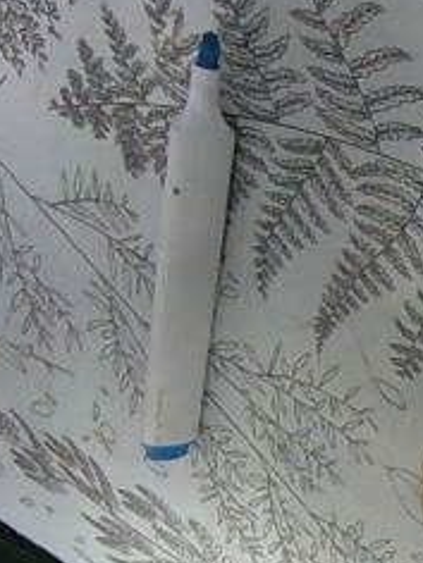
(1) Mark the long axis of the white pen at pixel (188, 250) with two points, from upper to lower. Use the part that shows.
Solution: (208, 33) and (169, 460)
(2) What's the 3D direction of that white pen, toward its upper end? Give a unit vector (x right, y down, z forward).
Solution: x=0.10, y=-0.84, z=-0.54
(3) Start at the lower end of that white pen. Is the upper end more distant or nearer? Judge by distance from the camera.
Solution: nearer
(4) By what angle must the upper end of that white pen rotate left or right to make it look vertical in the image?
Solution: turn it left by 5°
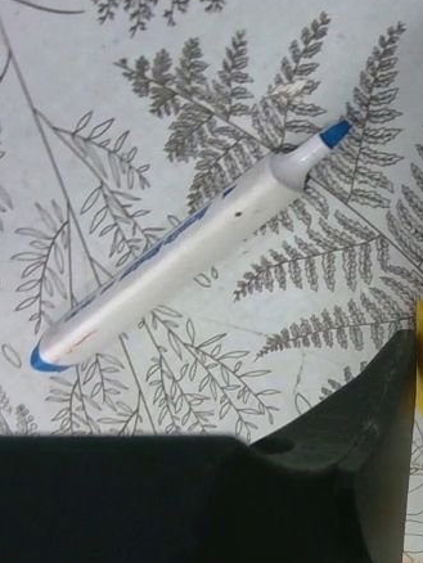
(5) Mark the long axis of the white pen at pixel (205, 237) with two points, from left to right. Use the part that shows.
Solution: (35, 369) and (349, 125)
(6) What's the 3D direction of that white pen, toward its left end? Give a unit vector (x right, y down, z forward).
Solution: x=-0.67, y=0.54, z=0.52
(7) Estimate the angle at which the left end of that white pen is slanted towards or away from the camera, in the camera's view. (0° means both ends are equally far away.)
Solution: away by 32°
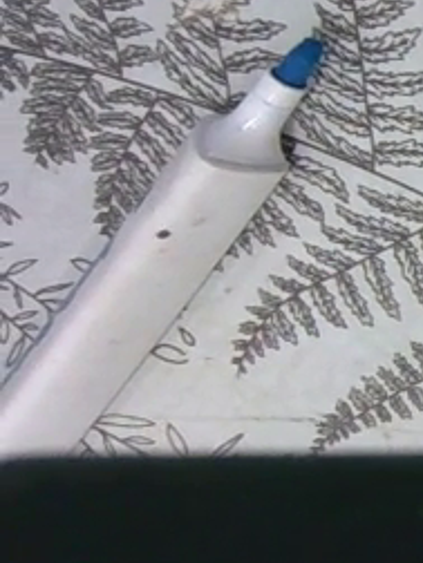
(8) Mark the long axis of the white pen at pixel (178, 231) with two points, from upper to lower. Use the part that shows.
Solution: (317, 40) and (9, 459)
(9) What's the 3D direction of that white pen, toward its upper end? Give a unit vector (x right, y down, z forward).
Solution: x=0.40, y=-0.70, z=-0.60
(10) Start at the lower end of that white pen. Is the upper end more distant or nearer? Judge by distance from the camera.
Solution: nearer
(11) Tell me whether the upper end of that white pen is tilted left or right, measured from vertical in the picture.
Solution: right
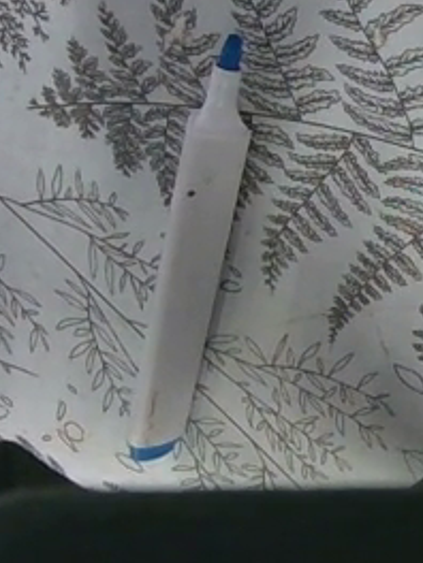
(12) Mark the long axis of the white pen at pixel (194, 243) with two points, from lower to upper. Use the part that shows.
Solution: (156, 460) and (232, 34)
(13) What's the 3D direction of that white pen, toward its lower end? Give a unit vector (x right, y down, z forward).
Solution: x=-0.13, y=0.80, z=0.59
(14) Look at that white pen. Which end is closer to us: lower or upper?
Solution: upper
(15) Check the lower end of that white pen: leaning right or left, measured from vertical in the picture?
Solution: left
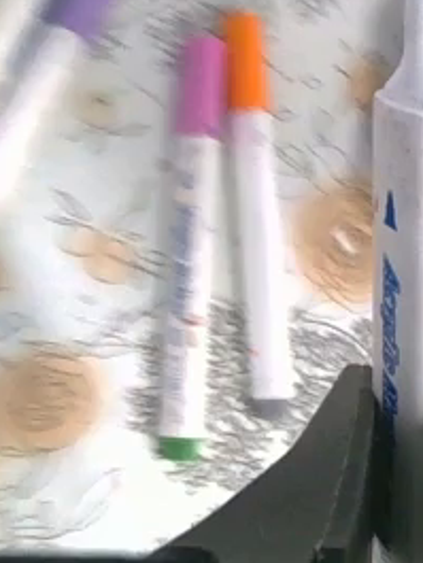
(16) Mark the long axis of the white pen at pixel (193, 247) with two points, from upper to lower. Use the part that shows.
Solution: (205, 35) and (182, 460)
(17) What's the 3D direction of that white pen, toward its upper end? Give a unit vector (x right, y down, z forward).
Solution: x=0.05, y=-1.00, z=0.08
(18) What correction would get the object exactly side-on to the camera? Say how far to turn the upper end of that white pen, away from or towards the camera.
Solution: turn it towards the camera by 7°
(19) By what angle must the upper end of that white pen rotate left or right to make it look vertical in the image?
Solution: turn it left by 3°
